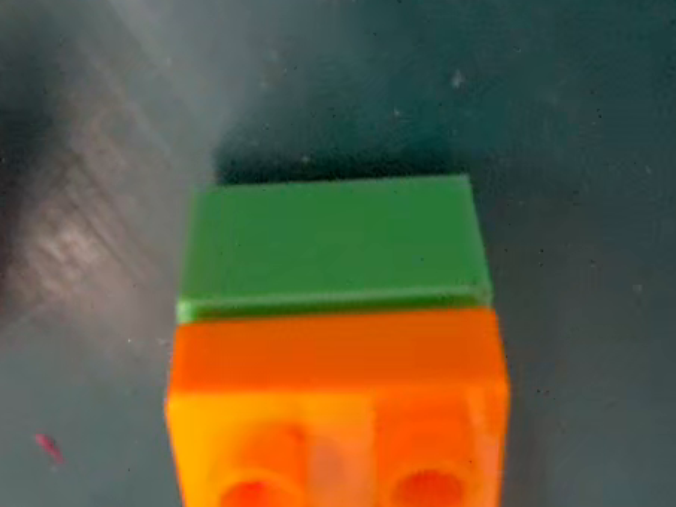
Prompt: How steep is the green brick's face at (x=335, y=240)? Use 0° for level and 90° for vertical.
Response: 79 deg.

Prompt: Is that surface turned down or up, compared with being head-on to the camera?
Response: Up.

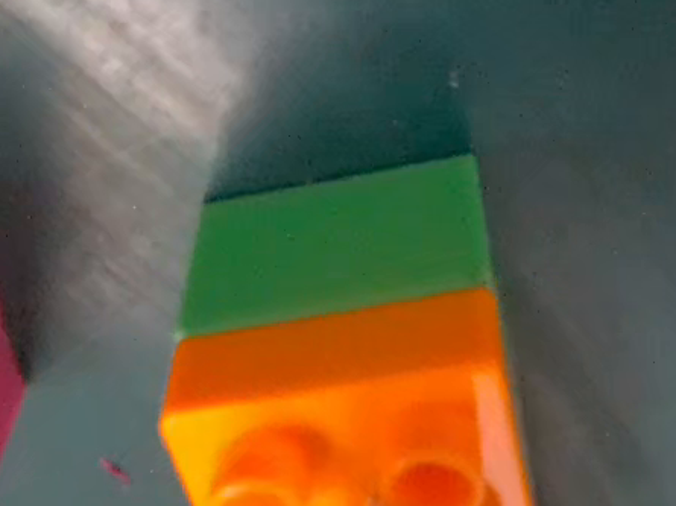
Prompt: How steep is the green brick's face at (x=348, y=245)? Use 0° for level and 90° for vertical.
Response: 88 deg.

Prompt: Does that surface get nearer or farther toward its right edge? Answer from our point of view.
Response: Nearer.

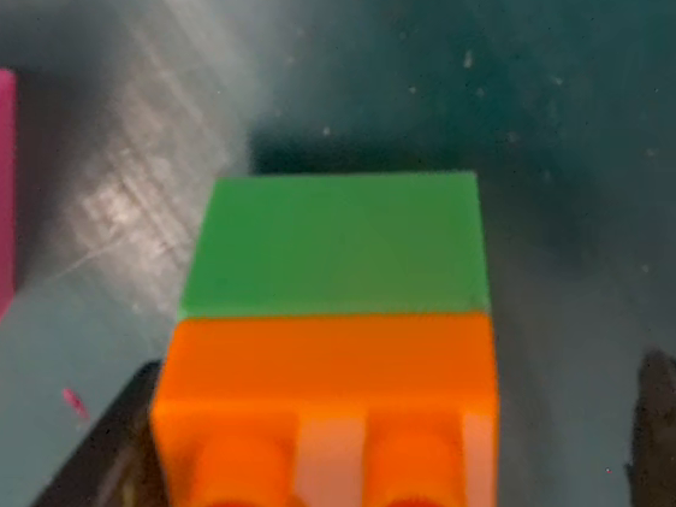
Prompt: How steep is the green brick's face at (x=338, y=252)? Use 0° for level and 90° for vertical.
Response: 77 deg.

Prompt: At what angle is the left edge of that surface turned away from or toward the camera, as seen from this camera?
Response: Away by 2 deg.

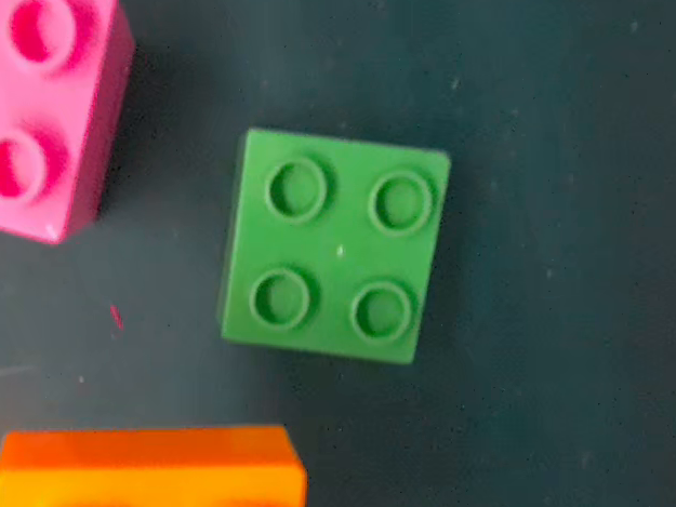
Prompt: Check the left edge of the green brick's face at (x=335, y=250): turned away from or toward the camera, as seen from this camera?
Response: Toward.

